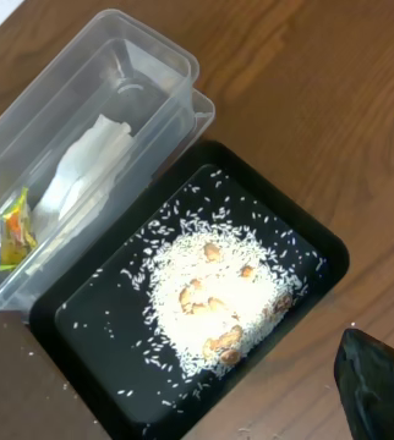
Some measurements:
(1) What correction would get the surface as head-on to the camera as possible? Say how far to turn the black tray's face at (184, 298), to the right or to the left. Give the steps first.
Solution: Normal (right, down, forward): (-0.11, -0.26, -0.96)
Result: turn it 8 degrees to the right
